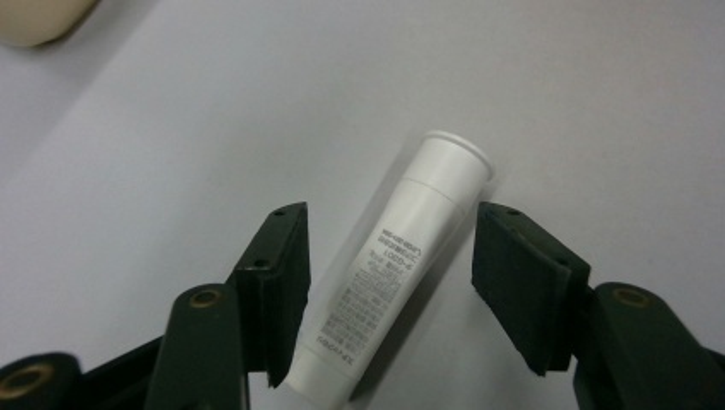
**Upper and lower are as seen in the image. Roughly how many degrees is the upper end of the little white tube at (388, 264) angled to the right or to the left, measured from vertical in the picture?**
32 deg right.

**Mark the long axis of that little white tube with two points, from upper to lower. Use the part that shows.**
(465, 140) and (306, 397)

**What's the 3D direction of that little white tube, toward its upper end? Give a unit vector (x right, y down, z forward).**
(0.54, -0.83, 0.15)

